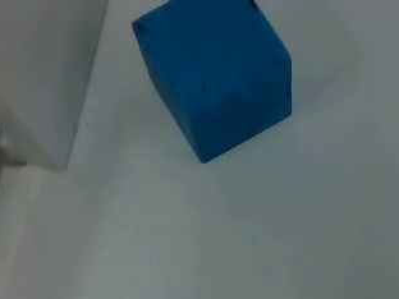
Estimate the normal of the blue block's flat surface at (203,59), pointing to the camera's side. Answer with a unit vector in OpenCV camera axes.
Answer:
x=-0.14, y=-0.43, z=-0.89
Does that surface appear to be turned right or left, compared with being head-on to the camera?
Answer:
left
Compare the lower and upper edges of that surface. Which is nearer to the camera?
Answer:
lower
